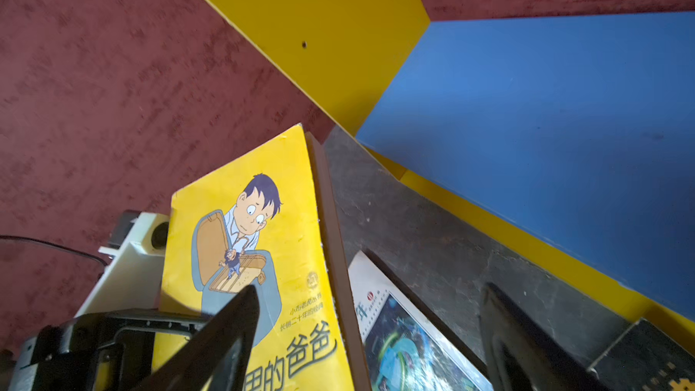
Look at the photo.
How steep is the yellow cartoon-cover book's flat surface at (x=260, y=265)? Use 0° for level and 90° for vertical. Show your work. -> Normal (right, down, forward): [-0.42, -0.24, -0.87]
Up: [-0.61, -0.38, -0.69]
Result: 17°
